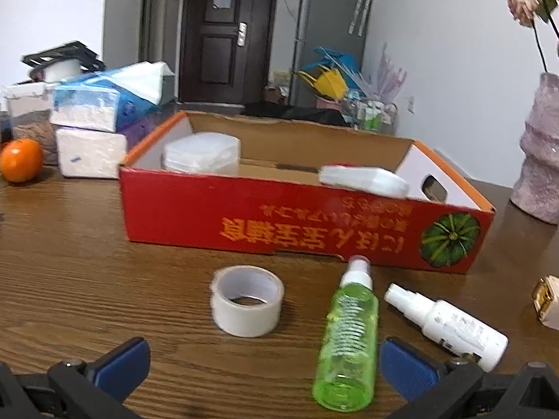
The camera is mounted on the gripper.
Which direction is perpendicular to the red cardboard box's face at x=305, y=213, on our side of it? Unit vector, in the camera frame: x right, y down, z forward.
x=0.00, y=0.49, z=-0.87
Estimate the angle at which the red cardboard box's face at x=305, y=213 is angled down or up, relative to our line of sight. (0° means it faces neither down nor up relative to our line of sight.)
Down by 30°.
